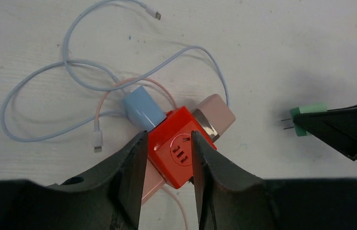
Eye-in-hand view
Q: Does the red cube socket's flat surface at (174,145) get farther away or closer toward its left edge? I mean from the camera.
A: Closer.
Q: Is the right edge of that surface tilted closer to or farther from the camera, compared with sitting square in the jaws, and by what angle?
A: Farther by 22°.
